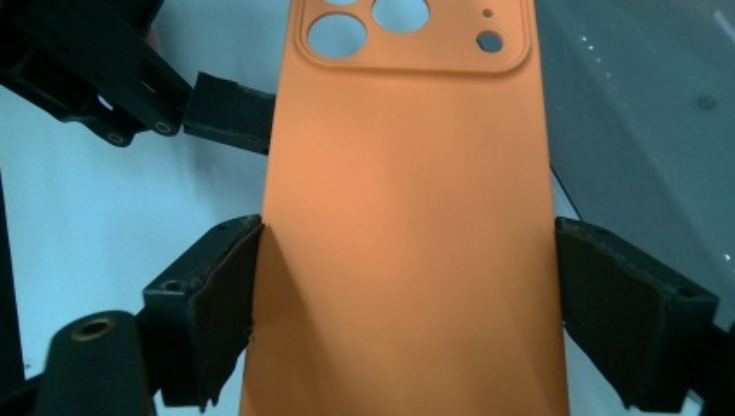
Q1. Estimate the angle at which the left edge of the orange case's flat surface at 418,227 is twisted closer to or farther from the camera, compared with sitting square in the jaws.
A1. 3° farther

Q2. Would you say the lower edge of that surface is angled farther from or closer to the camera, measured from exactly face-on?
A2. Closer

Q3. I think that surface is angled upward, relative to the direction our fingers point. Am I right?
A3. Yes

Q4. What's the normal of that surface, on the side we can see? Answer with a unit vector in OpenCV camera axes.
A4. [-0.04, -0.23, -0.97]

